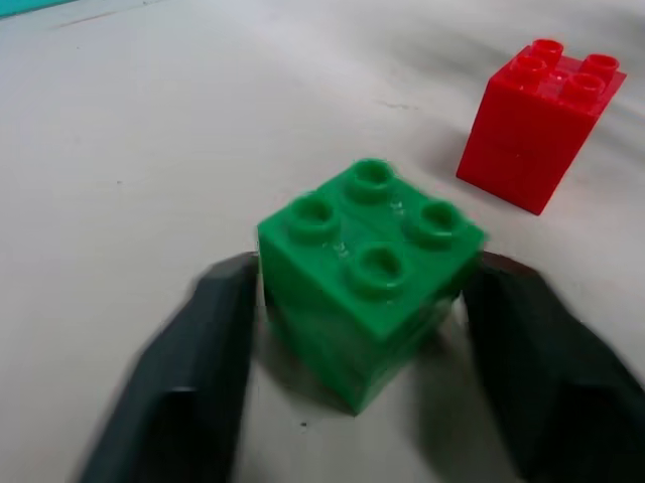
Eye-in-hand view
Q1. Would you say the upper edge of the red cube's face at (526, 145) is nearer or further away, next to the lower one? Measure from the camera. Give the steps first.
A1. Normal (right, down, forward): x=-0.64, y=0.58, z=-0.50
Result: nearer

